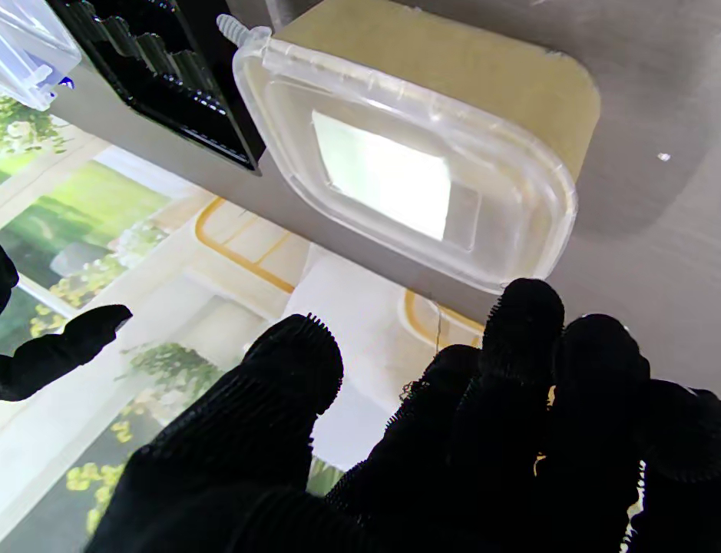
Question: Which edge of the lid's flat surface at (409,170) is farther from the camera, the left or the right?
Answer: The left edge.

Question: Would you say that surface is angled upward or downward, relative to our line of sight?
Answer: Downward.

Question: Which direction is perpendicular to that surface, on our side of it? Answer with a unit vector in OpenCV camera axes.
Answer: [-0.57, 0.76, -0.32]

